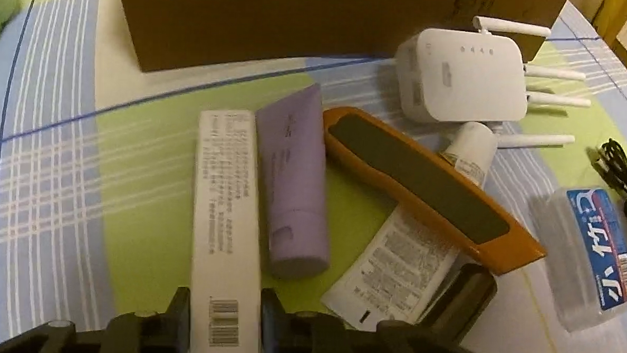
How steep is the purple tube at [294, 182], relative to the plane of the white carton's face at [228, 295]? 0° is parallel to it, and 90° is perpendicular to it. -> 6°
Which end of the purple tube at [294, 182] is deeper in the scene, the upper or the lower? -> Upper
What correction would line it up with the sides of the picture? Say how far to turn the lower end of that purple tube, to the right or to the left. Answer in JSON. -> {"turn": "left", "degrees": 4}
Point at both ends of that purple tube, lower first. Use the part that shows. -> [300, 278] and [286, 86]
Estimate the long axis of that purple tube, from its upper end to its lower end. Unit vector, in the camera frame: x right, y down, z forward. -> (0.09, 0.77, -0.63)
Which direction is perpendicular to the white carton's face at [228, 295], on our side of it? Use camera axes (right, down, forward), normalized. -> (0.16, -0.54, -0.82)
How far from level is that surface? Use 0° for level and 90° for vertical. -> 2°
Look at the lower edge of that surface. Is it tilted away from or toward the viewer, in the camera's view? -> Toward
